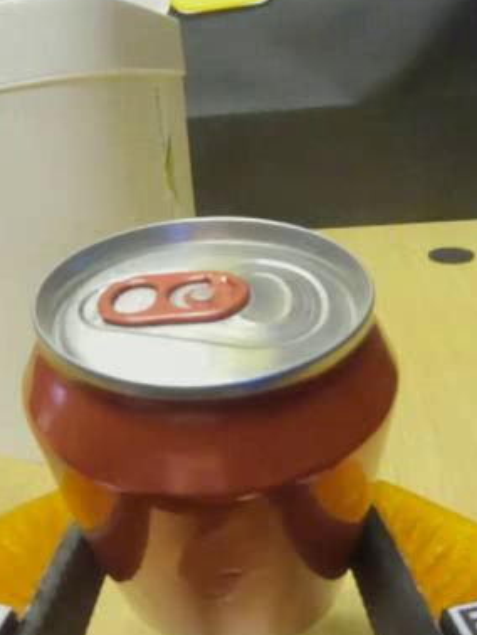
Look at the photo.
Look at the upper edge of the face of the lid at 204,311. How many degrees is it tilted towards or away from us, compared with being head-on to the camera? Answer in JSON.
{"direction": "away", "degrees": 49}
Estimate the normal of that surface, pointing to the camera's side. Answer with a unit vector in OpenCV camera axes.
x=-0.05, y=-0.74, z=-0.67
